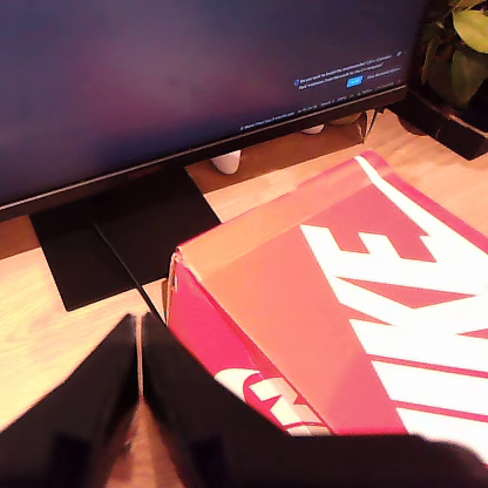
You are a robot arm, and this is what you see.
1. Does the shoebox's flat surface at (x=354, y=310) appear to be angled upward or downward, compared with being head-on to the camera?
Up.
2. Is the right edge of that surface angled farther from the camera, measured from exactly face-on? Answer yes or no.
Yes.
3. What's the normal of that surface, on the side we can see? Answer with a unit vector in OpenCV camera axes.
(0.16, -0.62, -0.76)
